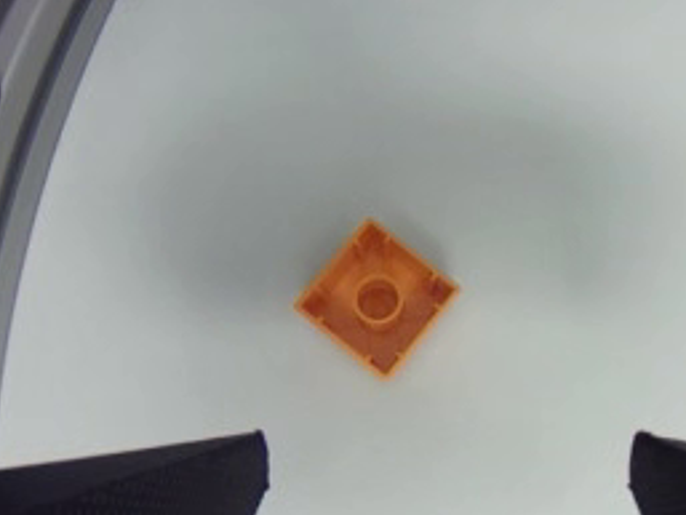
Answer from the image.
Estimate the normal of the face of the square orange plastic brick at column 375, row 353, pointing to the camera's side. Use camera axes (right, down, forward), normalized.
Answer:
[-0.17, -0.25, -0.95]
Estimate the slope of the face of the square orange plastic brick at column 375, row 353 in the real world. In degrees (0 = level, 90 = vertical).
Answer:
4 degrees
